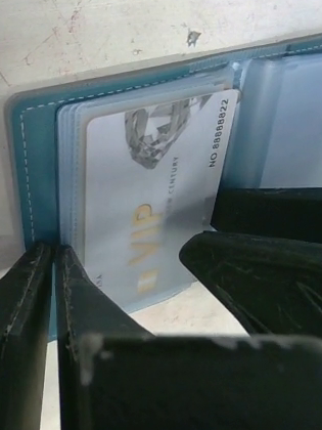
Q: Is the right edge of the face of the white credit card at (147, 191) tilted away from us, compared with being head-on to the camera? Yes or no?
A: yes
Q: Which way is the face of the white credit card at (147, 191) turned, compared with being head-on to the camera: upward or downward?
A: down
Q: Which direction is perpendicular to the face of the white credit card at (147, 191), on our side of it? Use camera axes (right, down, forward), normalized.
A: x=0.55, y=0.51, z=-0.66
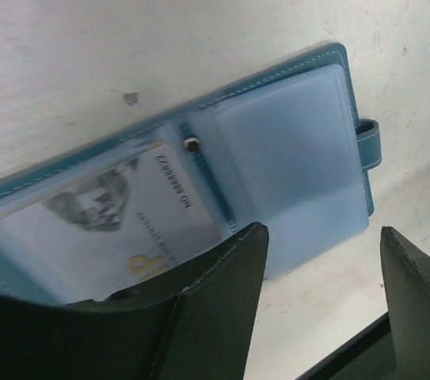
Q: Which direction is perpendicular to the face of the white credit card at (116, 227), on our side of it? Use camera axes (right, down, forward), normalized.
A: x=0.25, y=0.40, z=-0.88
